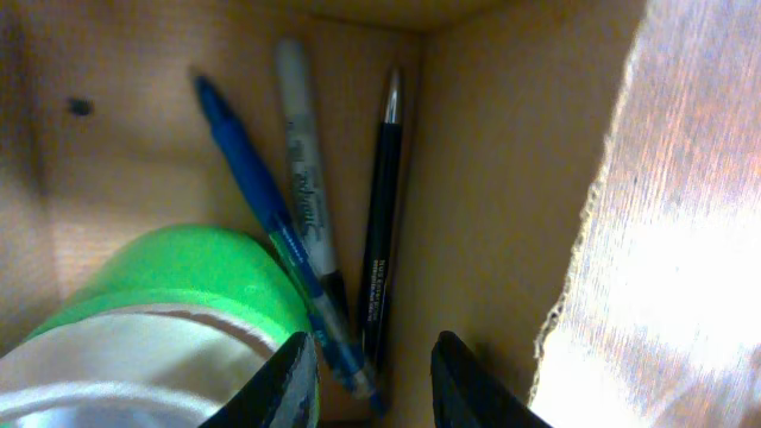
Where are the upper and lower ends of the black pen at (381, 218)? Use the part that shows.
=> (395, 69) and (367, 368)
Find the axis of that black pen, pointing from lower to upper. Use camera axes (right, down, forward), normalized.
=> [0.09, -0.95, -0.29]
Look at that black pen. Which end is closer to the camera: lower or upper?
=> upper
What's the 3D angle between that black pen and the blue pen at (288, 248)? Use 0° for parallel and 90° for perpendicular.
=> 28°
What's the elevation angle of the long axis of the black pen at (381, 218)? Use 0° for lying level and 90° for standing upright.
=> 2°
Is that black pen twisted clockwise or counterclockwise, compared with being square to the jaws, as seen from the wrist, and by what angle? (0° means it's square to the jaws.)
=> 5° CW
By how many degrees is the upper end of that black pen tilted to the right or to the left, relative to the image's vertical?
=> 5° right
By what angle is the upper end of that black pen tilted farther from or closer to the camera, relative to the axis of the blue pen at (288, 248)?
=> 1° closer
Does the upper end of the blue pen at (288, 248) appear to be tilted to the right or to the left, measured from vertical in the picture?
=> left
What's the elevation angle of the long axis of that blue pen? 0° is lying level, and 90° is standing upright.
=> 7°
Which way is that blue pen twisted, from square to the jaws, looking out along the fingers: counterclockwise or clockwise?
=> CCW
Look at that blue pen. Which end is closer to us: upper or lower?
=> upper
